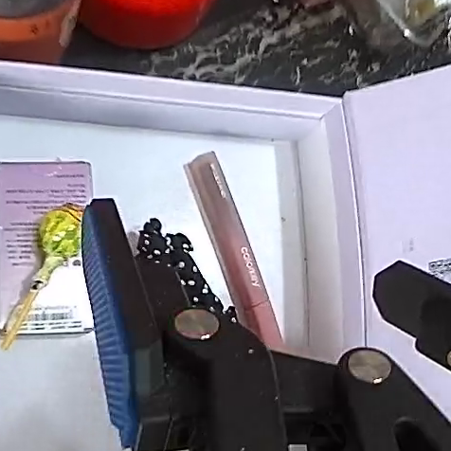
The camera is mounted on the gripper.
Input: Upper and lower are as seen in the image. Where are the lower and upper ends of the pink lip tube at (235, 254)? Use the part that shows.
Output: (269, 351) and (197, 156)
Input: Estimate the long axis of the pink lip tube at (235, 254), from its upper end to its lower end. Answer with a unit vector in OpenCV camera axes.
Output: [0.37, 0.92, -0.12]
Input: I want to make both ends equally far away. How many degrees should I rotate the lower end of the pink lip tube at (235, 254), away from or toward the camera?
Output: turn it away from the camera by 4 deg
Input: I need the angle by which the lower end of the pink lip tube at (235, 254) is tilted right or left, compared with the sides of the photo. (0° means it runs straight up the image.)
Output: right by 20 deg
